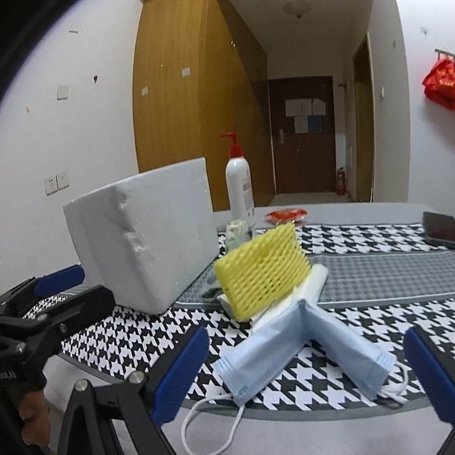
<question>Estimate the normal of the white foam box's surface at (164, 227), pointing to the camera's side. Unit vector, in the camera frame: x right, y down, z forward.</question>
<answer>(0.87, -0.01, -0.49)</answer>
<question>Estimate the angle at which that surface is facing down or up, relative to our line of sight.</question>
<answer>Up by 2 degrees.</answer>
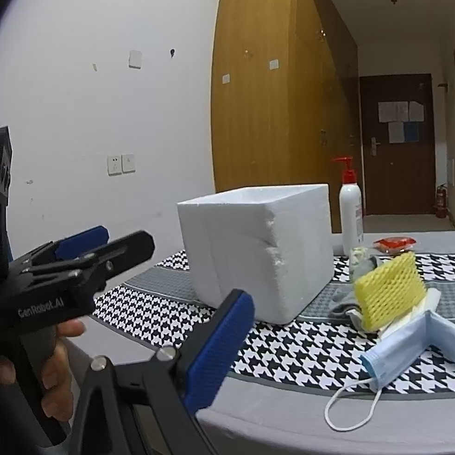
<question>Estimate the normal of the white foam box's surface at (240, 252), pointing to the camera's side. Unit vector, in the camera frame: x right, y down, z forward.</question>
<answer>(-0.67, 0.25, -0.70)</answer>
